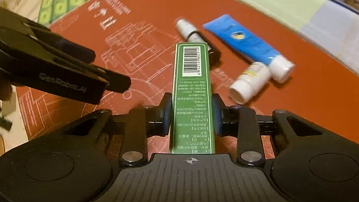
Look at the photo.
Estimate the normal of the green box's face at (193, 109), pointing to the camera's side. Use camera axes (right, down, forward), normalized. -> x=-0.08, y=-0.48, z=-0.87
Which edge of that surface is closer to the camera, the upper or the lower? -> Lower
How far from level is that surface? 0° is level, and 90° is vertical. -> 4 degrees
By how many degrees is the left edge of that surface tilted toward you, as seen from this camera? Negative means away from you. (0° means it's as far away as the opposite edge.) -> -2
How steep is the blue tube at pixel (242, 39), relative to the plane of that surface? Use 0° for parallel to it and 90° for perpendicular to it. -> 11 degrees
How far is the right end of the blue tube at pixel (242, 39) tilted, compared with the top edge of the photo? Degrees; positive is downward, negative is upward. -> 35
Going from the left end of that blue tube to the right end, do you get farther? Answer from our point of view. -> No
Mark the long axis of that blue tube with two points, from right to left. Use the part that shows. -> (275, 63) and (208, 16)
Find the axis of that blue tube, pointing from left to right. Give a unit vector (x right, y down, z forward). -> x=0.44, y=0.66, z=-0.61
